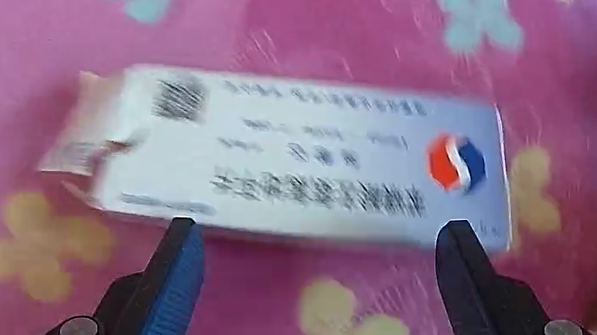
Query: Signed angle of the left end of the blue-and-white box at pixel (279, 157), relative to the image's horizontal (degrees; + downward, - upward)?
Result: -5
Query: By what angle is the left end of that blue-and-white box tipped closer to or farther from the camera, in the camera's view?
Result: closer by 2 degrees
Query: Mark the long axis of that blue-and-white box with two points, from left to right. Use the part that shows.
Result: (43, 132) and (516, 174)
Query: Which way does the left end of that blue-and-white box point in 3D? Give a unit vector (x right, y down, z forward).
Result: [-0.99, -0.08, -0.07]
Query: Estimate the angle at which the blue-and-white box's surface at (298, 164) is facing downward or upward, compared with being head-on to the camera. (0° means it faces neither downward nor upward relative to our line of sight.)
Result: up by 23 degrees
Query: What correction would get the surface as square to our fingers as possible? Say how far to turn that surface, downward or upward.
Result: turn it down by 45 degrees
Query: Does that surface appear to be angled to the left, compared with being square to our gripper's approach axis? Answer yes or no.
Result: no
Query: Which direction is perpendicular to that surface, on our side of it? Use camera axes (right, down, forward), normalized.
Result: [0.11, -0.39, -0.92]
